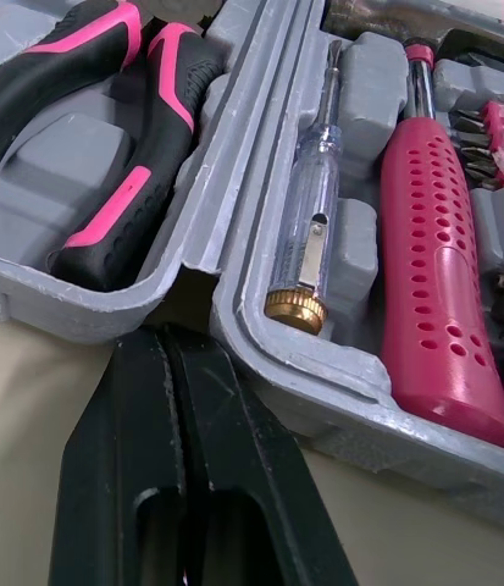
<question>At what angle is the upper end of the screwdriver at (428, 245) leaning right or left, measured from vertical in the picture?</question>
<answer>5 degrees left</answer>
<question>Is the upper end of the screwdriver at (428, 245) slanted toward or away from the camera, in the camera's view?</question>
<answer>away</answer>
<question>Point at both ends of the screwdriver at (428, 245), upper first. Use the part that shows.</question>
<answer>(410, 43) and (445, 441)</answer>
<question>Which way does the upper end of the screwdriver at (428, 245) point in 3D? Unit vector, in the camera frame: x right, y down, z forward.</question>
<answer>(0.16, -0.72, 0.67)</answer>
